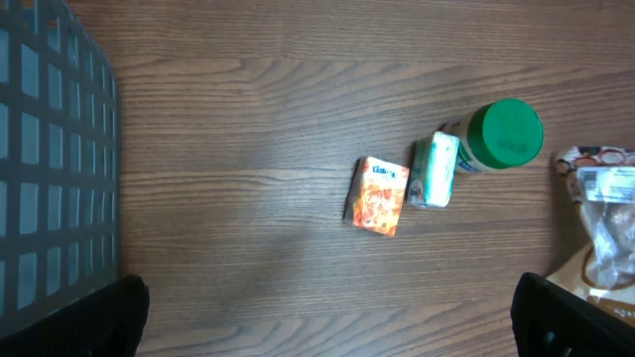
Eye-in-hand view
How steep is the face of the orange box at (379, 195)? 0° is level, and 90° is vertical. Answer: 3 degrees
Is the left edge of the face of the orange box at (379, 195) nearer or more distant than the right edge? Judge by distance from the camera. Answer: Nearer
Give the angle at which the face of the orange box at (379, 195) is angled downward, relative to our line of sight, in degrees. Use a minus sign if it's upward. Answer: 0
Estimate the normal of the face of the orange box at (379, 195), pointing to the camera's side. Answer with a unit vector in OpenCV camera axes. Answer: [0.20, -0.06, -0.98]
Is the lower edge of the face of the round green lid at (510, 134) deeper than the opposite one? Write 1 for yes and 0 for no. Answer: 0
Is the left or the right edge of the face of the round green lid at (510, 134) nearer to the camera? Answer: Left
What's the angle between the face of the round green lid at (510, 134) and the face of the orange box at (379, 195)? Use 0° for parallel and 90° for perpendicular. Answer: 3 degrees
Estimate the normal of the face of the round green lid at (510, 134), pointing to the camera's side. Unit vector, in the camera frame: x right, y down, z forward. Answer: [0.15, -0.08, -0.99]
